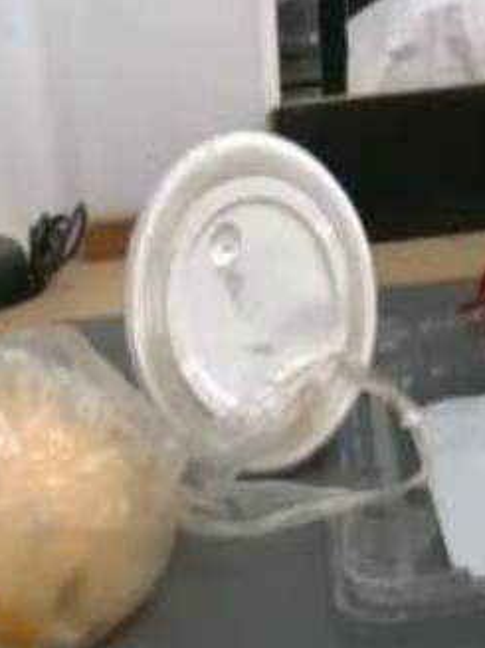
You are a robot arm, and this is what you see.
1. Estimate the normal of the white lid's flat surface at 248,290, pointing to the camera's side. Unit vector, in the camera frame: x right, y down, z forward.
(0.16, -0.12, -0.98)
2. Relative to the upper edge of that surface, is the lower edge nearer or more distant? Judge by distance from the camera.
nearer
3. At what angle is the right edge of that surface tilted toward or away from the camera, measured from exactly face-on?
away by 10°
